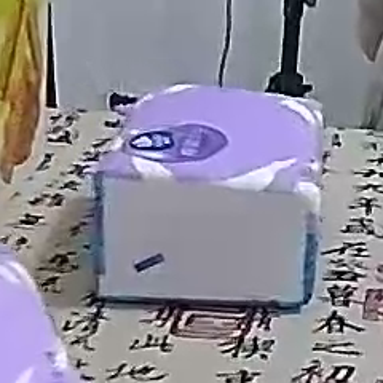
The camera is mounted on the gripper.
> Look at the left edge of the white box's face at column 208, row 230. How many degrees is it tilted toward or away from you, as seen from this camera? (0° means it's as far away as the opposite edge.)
Away by 7 deg.
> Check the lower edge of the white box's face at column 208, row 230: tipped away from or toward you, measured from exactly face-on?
Away.
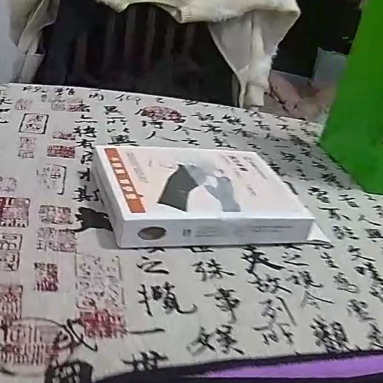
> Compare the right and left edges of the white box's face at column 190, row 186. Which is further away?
Right.
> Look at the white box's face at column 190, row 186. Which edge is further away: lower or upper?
Upper.
